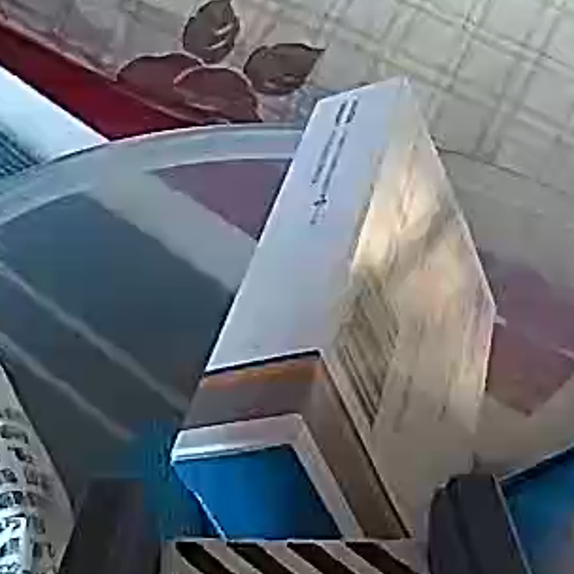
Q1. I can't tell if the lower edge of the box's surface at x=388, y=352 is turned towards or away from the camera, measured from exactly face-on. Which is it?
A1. towards the camera

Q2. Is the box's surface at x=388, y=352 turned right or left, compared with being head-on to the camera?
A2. right

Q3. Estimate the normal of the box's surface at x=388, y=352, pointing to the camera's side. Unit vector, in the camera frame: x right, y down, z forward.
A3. x=0.85, y=-0.22, z=-0.47

